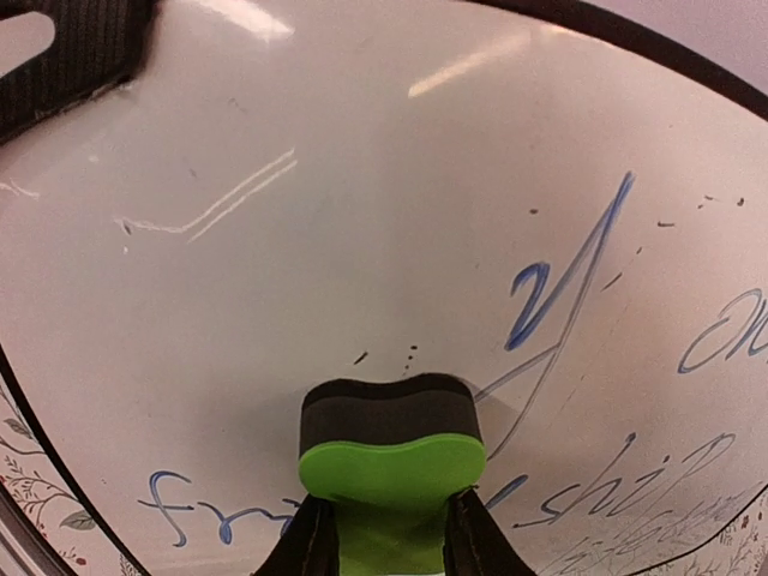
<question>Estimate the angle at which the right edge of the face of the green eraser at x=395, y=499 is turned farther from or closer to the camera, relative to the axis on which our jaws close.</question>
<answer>3° farther</answer>
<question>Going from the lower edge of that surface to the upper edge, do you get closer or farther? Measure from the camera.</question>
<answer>Closer</answer>
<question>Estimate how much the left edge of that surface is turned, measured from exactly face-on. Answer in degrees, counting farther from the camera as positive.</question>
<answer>-7</answer>
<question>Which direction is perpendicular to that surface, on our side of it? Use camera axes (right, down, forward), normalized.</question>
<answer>[0.05, 0.37, -0.93]</answer>
